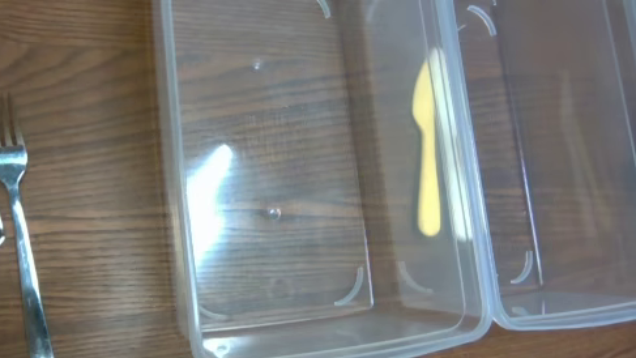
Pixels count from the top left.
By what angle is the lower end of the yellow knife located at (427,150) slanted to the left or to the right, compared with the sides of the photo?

3 deg right.

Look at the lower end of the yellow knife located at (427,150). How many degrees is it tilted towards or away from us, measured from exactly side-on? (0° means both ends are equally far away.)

4 deg towards.

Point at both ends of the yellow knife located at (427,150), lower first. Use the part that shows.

(431,235) and (422,60)

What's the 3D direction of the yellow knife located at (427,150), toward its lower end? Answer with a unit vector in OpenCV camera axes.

x=0.08, y=1.00, z=-0.03

